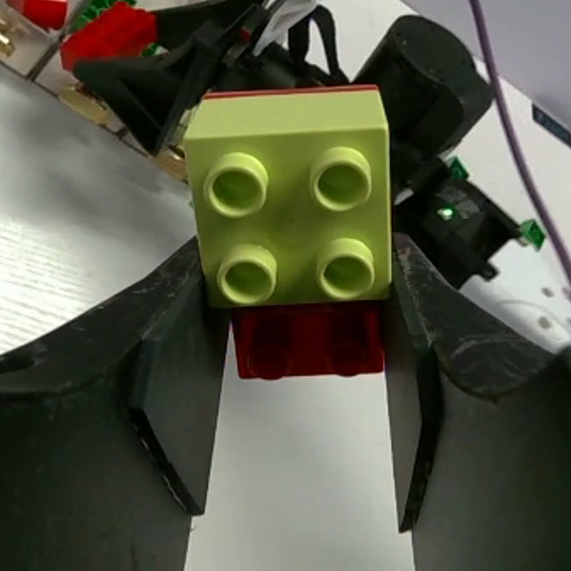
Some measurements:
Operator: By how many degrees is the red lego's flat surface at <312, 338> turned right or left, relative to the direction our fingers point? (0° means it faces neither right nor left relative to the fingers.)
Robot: right by 5°
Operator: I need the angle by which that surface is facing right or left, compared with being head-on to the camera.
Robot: right by 3°
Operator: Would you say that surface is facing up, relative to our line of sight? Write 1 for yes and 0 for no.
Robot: 0
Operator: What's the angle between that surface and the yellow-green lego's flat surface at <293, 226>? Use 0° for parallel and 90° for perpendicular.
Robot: 5°
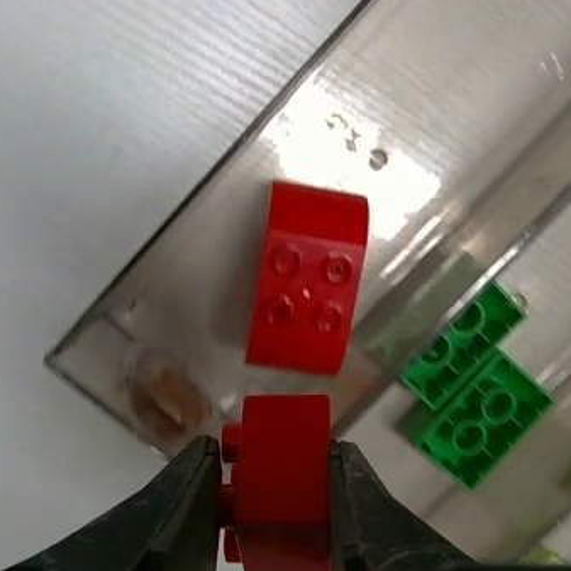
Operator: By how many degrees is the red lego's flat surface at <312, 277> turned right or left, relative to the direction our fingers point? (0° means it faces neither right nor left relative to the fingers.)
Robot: right by 7°
